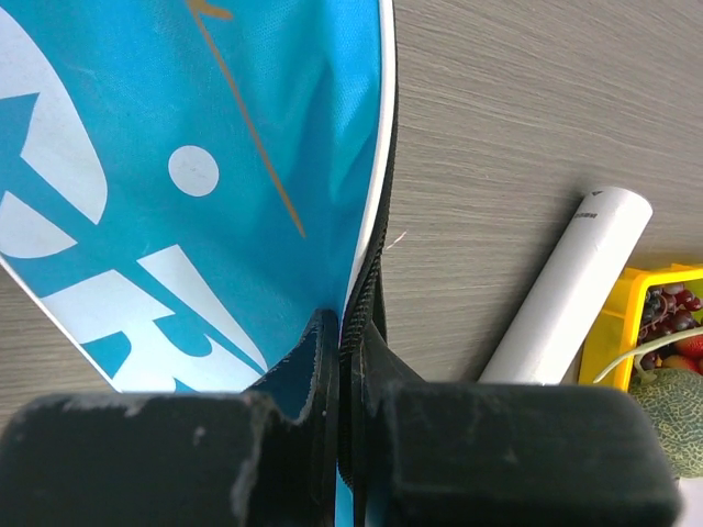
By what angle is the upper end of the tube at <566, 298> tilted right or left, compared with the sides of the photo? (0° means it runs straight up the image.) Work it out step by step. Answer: Ends: upper <628, 190>; lower <507, 399>
Result: 30 degrees right
